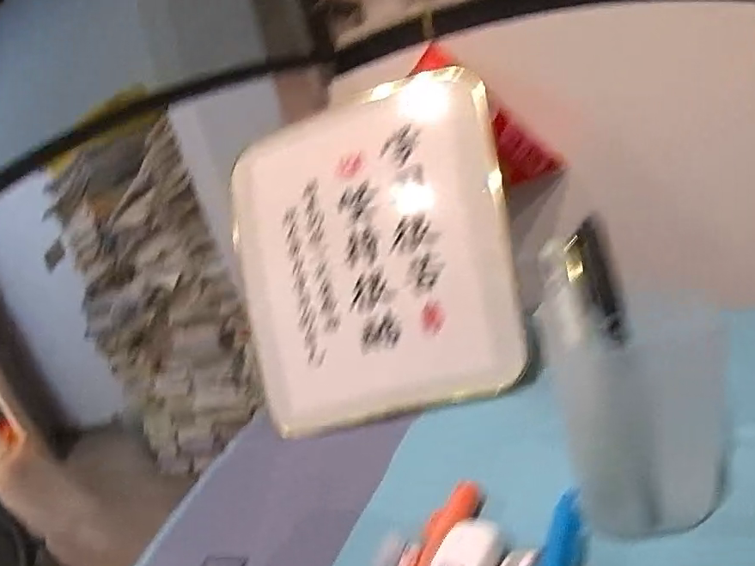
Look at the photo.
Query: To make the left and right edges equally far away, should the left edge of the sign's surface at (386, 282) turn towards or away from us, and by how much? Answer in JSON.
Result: {"turn": "towards", "degrees": 20}
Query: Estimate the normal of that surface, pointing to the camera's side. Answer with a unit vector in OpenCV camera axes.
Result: [-0.35, -0.10, -0.93]
